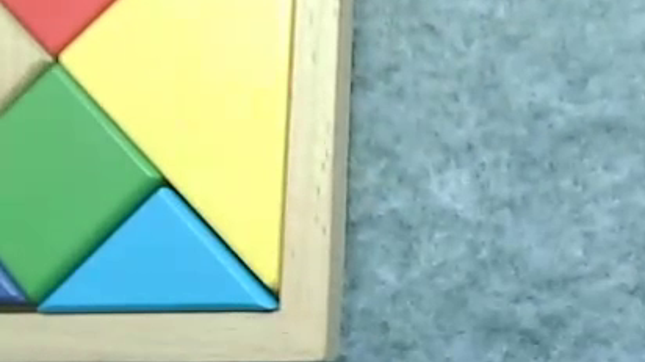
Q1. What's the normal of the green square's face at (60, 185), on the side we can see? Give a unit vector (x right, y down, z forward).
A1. x=-0.34, y=-0.24, z=-0.91

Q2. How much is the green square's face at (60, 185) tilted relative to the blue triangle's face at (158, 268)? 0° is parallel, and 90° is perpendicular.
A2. 1°

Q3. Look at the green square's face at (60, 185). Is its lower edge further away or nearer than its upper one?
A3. nearer

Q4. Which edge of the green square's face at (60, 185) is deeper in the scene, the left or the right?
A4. the left edge

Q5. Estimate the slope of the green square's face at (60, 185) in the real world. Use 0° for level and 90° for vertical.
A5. 1°

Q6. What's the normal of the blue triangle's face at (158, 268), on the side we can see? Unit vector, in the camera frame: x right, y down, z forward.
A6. x=-0.35, y=-0.24, z=-0.91

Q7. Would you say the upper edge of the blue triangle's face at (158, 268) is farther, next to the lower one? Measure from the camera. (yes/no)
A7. yes

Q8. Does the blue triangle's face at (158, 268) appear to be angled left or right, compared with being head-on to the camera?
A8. left

